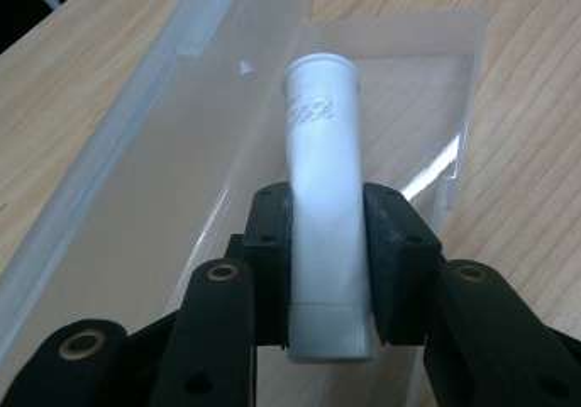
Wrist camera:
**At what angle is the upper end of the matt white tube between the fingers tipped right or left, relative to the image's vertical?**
left by 3°

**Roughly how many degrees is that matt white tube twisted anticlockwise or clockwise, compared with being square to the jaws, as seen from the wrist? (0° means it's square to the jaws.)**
anticlockwise by 1°

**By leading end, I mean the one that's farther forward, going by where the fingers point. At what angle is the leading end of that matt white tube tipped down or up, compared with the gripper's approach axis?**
up by 51°

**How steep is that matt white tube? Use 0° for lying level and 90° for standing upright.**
7°

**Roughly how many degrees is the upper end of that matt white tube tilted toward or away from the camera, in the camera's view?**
away by 25°

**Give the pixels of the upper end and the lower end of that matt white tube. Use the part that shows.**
(318, 53) and (332, 361)

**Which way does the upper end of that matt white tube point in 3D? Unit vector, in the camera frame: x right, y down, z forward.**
(-0.01, -0.93, 0.37)

